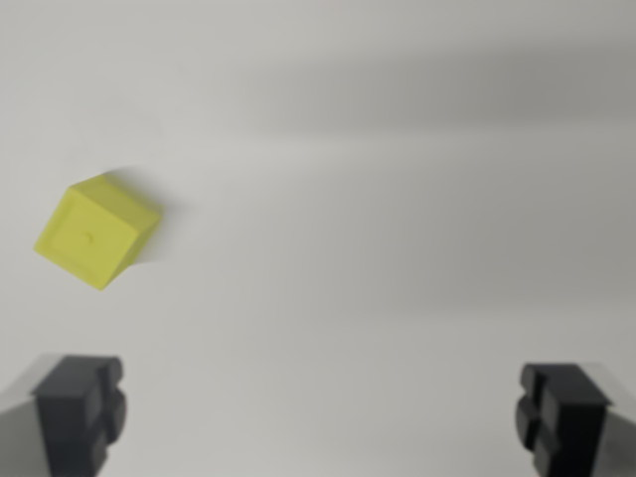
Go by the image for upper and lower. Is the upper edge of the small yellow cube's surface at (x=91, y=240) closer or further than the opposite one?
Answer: closer
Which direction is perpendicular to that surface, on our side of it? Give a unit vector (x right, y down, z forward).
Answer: (0.02, 0.26, -0.97)
